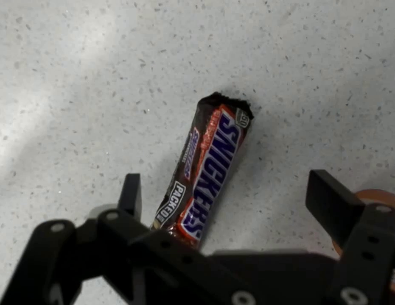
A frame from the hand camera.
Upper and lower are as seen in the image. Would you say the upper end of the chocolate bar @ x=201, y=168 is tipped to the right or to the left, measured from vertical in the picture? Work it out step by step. Ends: upper x=226, y=95; lower x=177, y=241
Result: Right
